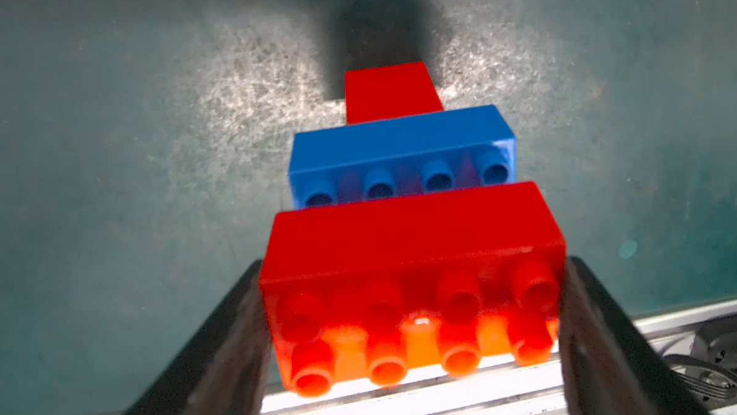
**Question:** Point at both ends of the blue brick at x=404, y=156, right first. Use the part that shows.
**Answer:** x=515, y=137 and x=289, y=176

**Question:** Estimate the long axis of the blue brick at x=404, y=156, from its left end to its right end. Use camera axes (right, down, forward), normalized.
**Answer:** [0.99, -0.15, -0.02]

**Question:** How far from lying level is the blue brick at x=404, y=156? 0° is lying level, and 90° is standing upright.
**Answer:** 1 degree

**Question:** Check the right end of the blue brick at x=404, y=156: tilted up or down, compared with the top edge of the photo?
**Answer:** Up

